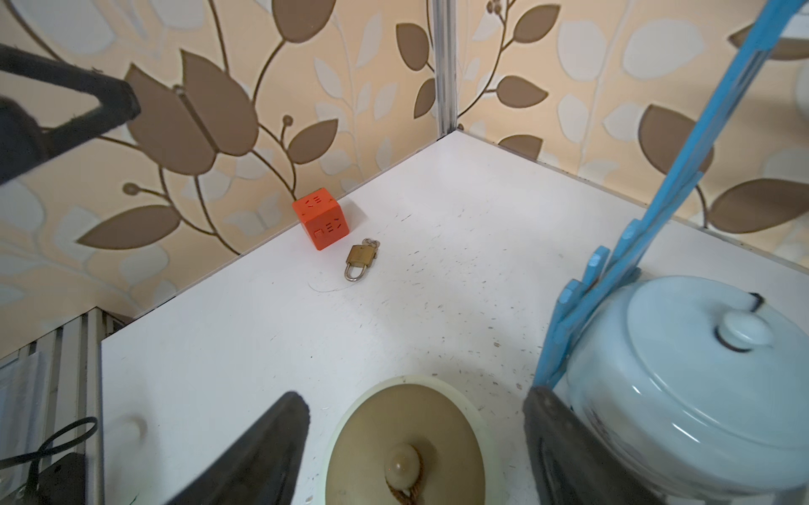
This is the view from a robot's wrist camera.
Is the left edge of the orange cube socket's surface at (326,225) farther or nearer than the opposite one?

nearer

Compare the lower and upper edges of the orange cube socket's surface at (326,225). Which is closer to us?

the upper edge

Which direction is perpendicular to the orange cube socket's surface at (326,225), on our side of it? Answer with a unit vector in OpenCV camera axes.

(0.55, 0.50, -0.67)

